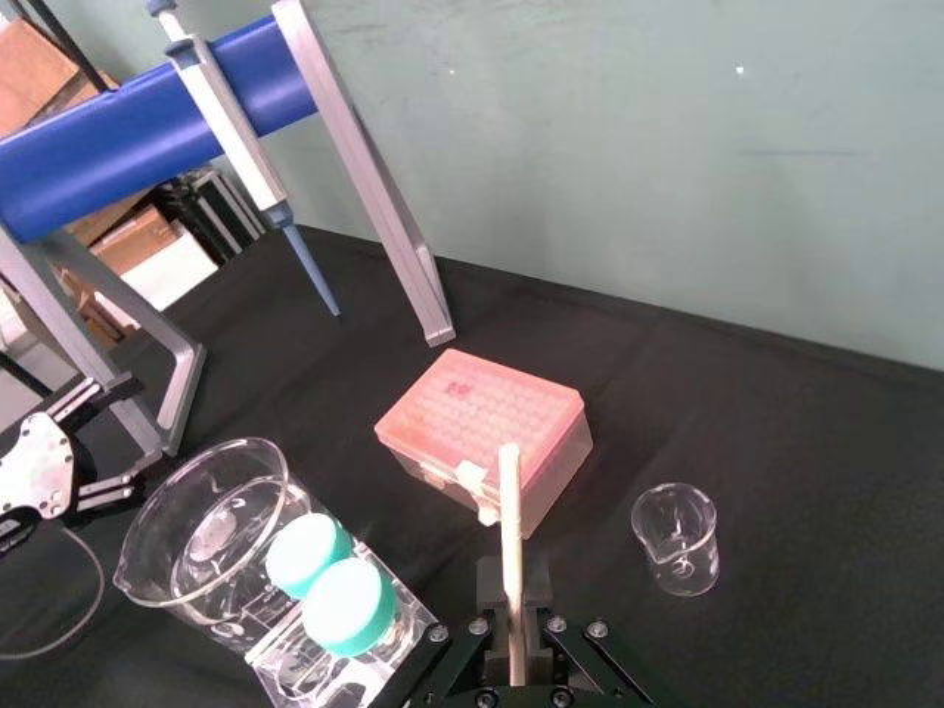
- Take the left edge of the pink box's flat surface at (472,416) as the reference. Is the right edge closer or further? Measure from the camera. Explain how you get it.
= Normal (right, down, forward): (-0.35, -0.69, -0.64)
Result: Closer.
